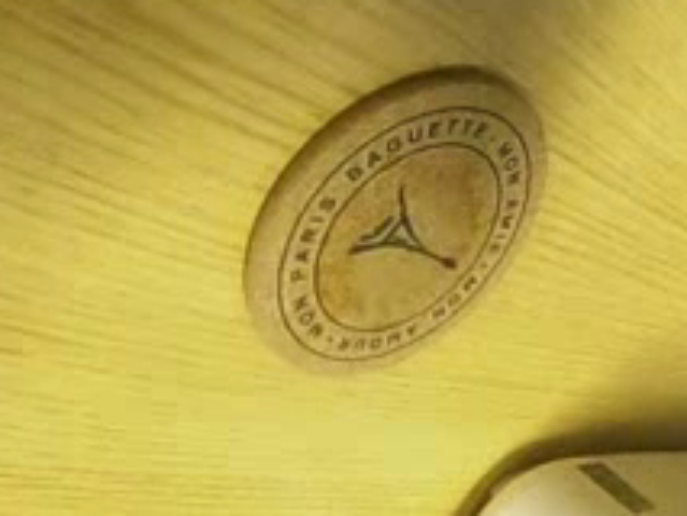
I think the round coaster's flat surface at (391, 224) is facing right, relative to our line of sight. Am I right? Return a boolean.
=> True
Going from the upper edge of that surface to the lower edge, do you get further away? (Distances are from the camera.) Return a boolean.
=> True
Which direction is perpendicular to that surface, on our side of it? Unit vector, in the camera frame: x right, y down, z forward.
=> x=0.55, y=0.47, z=-0.69
